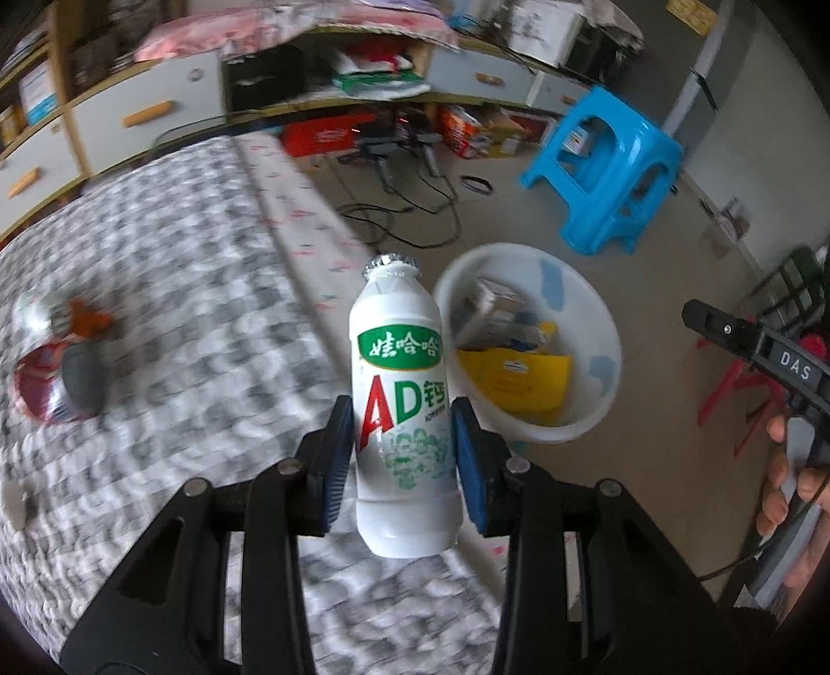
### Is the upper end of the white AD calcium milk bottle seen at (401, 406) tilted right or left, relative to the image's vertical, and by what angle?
Left by 4 deg.

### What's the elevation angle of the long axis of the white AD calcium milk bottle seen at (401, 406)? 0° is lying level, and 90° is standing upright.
8 deg.

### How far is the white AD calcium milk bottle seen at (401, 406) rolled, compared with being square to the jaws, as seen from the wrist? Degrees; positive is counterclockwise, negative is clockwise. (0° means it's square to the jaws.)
6

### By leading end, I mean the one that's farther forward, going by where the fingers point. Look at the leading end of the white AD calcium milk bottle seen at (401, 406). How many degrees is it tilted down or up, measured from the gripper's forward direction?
Up by 53 deg.

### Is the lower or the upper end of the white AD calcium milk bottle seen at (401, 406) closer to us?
Lower.

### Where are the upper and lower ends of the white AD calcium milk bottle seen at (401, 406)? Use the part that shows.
(389, 253) and (413, 557)

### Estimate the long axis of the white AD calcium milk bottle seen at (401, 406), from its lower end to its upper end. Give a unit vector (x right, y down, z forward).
(-0.09, -0.94, 0.33)

